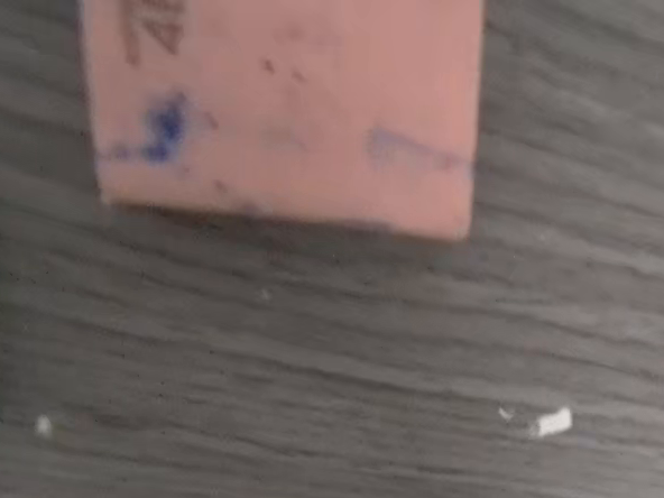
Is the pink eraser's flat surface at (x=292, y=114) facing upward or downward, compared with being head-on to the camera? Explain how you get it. Normal (right, down, forward): [0.08, -0.10, -0.99]
Result: Upward.
